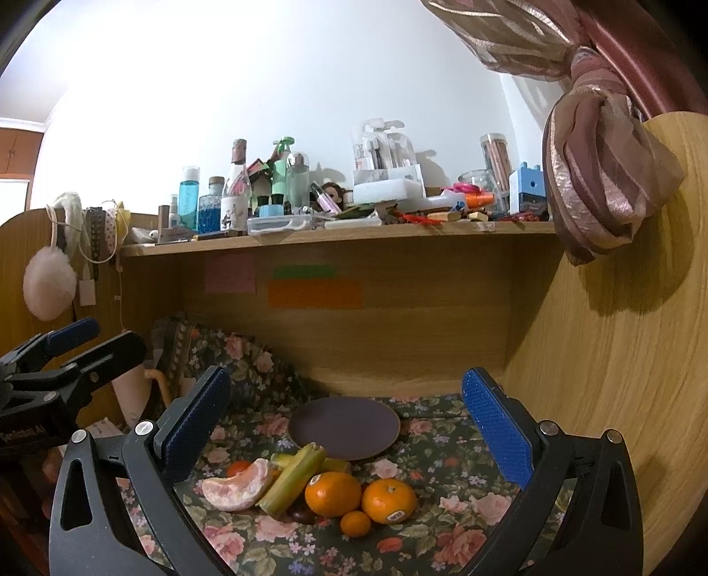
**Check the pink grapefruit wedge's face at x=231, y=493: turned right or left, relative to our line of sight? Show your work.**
Normal (right, down, forward): [-0.20, -0.70, -0.68]
Result: left

